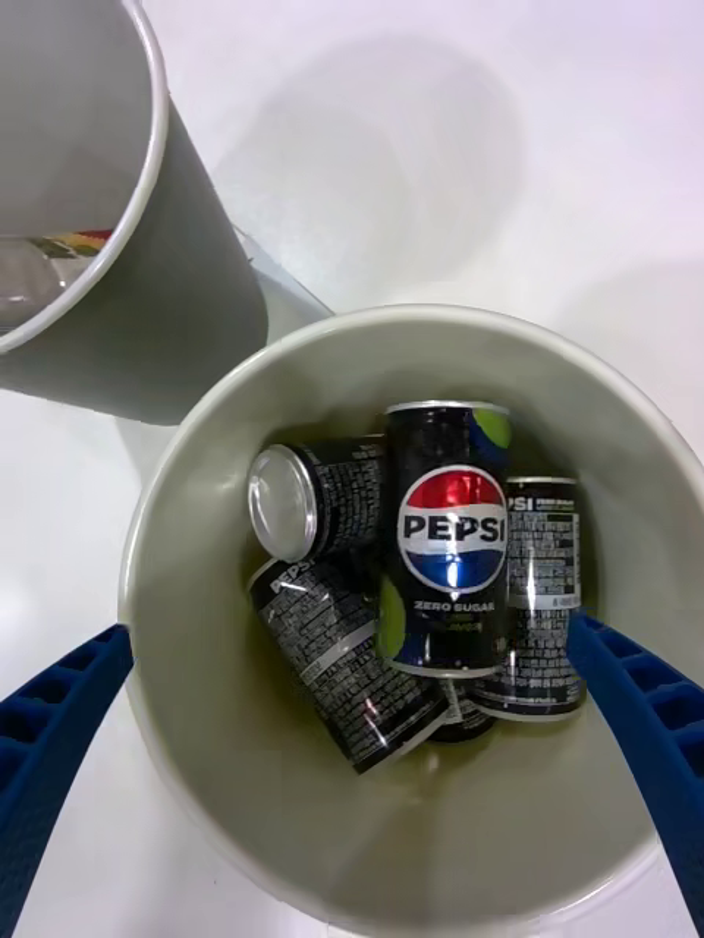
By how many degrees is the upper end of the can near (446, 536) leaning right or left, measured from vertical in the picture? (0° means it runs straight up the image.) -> 2° left
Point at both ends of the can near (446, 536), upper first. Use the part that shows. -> (442, 400) and (449, 677)
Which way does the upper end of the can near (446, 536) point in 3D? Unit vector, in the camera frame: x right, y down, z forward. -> x=-0.02, y=-1.00, z=0.05
